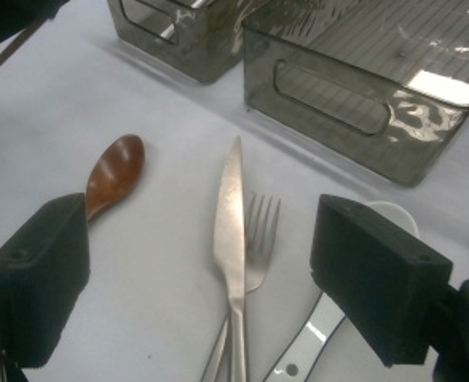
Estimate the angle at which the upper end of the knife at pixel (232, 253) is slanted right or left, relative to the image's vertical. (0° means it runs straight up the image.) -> 2 deg left.
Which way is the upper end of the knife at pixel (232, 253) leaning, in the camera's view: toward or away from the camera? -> Away.
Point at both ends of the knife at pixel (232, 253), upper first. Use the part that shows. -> (227, 138) and (237, 381)
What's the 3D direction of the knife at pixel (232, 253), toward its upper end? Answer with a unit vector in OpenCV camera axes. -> (-0.04, -0.89, 0.46)
